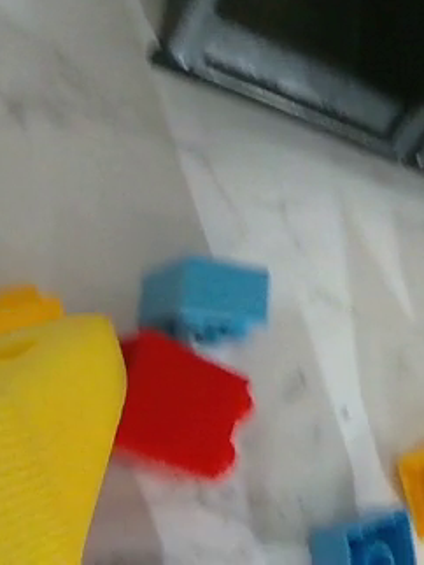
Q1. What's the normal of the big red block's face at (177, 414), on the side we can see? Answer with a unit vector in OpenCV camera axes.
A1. x=0.49, y=-0.18, z=-0.85

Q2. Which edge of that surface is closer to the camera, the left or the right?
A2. the left edge

